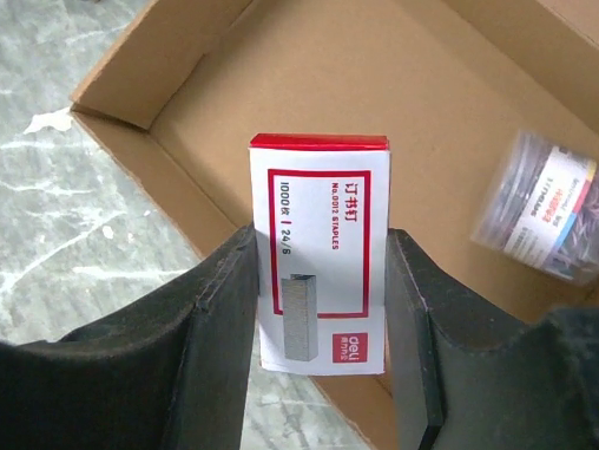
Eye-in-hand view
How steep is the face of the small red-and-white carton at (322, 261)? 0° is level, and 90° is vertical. 23°
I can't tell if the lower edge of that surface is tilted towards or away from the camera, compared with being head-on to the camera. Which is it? Away
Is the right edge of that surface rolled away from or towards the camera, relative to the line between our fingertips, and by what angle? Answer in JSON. {"direction": "towards", "degrees": 2}
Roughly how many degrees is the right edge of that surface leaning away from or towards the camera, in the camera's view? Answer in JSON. {"direction": "towards", "degrees": 5}
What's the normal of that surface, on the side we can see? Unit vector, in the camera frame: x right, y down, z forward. [-0.12, 0.39, -0.91]
